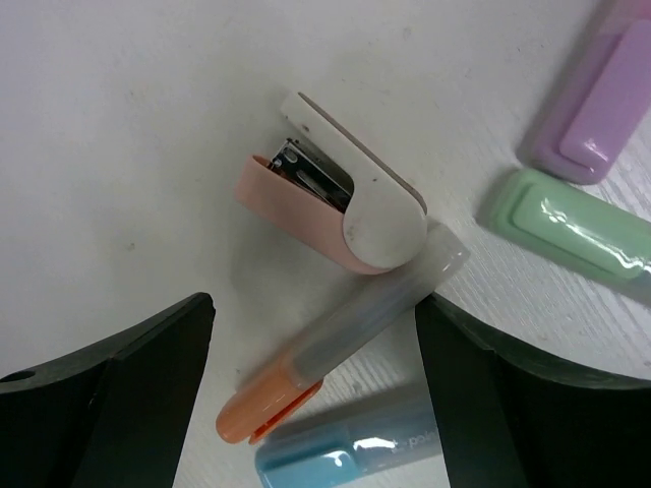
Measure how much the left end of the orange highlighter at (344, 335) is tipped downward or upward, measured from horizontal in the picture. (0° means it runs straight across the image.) 40° downward
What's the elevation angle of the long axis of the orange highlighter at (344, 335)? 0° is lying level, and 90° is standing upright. 2°
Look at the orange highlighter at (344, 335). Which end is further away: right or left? the left end
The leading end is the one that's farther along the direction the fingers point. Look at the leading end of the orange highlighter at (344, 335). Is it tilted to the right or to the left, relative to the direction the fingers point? to the right
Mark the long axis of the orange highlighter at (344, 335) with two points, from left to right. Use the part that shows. (221, 437) and (458, 239)
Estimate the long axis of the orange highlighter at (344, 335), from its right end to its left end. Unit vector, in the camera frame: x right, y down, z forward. (-0.71, 0.66, 0.24)
